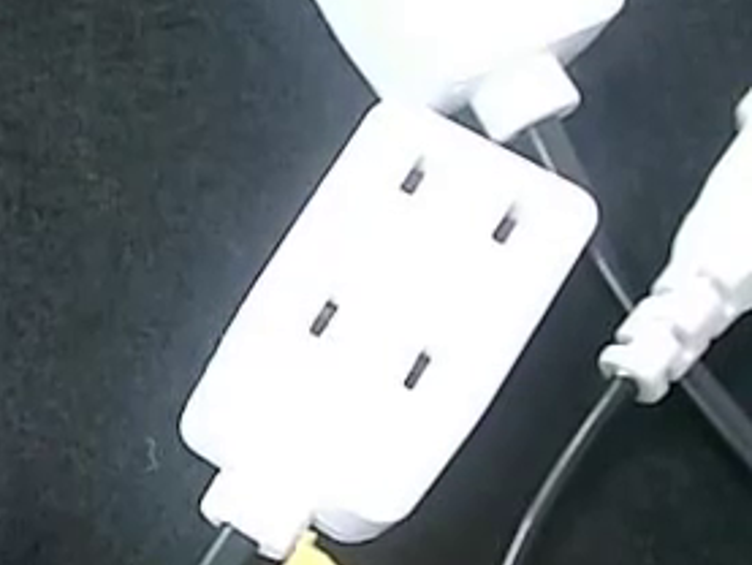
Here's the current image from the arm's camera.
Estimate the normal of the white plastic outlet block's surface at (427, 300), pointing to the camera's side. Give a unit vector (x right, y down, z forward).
x=0.23, y=-0.32, z=-0.92
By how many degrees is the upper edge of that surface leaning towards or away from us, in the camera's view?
away from us by 18°
